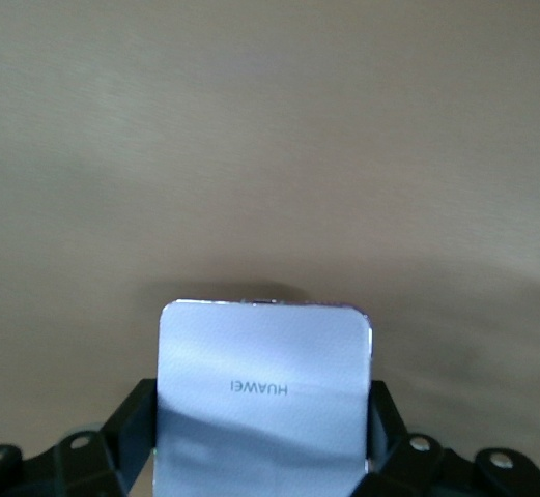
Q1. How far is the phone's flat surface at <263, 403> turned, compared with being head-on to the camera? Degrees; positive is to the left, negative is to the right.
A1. 8

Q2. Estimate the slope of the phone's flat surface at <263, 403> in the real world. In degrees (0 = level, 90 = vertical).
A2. 13 deg

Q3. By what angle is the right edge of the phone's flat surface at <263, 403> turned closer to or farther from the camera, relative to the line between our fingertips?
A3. closer to the camera by 5 deg

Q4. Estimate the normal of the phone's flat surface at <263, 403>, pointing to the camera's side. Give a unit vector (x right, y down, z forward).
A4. (-0.13, -0.10, -0.99)

